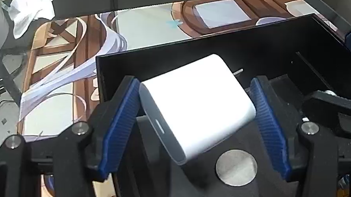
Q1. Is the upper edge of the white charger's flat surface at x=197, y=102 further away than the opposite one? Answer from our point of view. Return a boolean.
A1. true

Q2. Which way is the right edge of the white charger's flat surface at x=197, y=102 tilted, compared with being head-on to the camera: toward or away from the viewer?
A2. away from the viewer

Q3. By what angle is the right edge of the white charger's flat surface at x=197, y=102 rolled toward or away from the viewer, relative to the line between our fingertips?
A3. 12 deg away from the viewer

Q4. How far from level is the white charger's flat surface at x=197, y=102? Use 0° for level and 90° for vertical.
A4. 21 deg

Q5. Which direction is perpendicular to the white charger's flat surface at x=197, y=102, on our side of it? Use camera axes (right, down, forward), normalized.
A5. (0.15, -0.31, -0.94)

